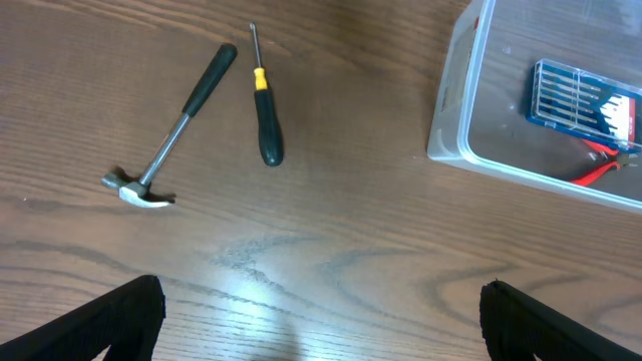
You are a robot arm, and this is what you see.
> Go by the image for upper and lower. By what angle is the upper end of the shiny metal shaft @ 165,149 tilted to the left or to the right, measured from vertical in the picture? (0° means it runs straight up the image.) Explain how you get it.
Ends: upper 187,114; lower 142,185
Result: 33 deg right
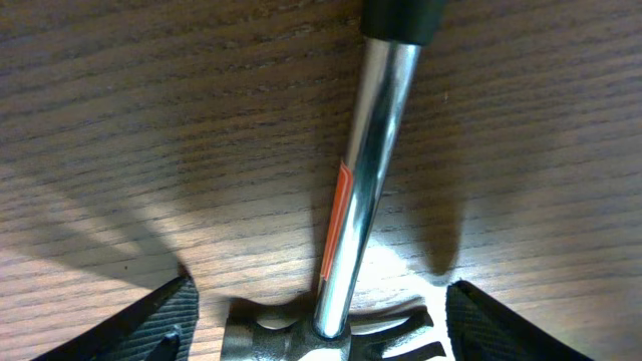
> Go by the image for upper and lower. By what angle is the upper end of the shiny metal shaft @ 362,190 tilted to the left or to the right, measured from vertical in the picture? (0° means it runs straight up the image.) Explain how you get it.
Ends: upper 395,41; lower 329,338
Result: 13 deg right
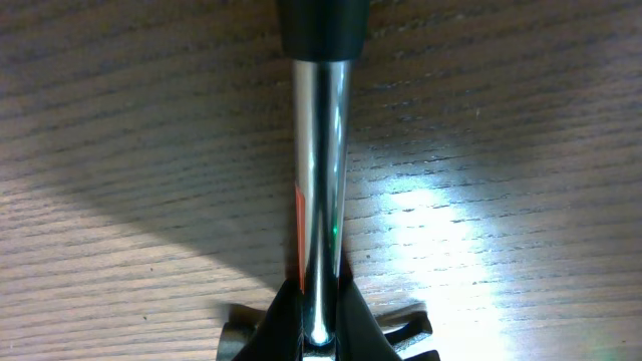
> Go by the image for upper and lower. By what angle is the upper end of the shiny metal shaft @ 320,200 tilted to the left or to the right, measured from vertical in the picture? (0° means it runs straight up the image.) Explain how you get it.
Ends: upper 322,61; lower 318,345
Result: 1 deg right
